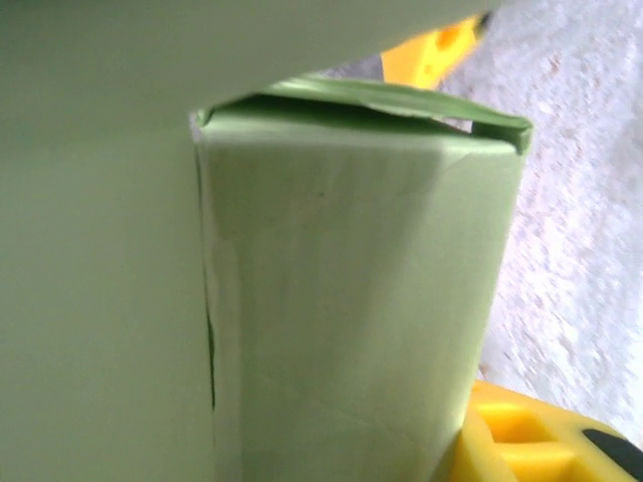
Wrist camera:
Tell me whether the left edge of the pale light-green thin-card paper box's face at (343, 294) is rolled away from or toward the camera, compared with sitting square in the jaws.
Toward.
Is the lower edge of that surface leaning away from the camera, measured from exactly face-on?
Yes.
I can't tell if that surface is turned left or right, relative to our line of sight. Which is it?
Right.
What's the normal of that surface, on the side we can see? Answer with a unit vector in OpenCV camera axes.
(0.15, 0.28, -0.95)
